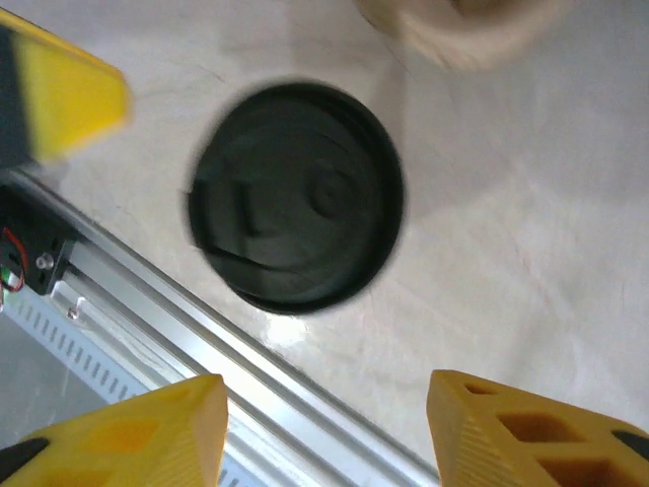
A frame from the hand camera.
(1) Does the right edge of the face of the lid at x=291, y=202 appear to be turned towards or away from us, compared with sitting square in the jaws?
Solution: Towards.
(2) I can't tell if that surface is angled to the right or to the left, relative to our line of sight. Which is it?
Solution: Left.
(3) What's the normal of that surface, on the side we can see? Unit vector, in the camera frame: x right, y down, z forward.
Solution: x=-0.27, y=0.11, z=-0.96
